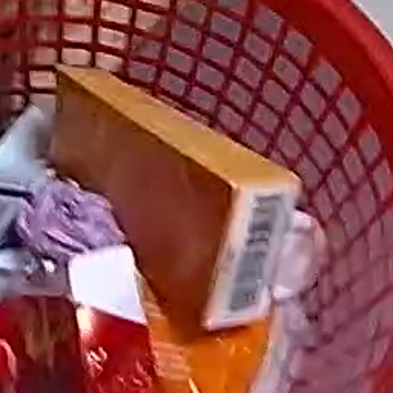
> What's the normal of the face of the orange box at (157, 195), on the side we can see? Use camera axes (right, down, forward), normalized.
(-0.78, 0.11, -0.61)
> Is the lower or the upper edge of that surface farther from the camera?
lower
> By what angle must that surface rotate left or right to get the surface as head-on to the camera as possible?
turn it 54 degrees right
